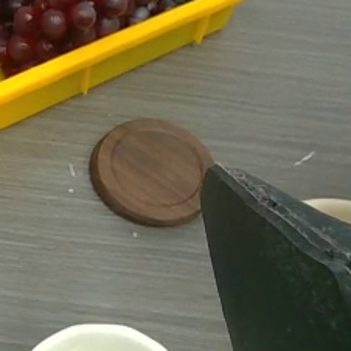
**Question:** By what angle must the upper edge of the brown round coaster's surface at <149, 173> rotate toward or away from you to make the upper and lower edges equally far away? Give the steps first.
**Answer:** Normal (right, down, forward): [0.24, -0.53, -0.81]
Result: Turn it toward me by 33 degrees

